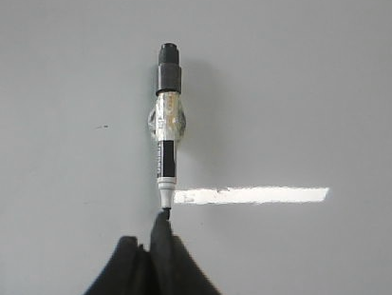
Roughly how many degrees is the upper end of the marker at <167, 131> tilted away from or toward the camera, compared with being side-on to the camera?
Away by 7 deg

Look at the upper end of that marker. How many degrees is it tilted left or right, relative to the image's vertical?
Right by 1 deg

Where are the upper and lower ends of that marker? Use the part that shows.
<168, 43> and <166, 217>

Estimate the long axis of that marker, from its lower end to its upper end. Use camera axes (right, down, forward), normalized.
x=0.01, y=-1.00, z=0.08

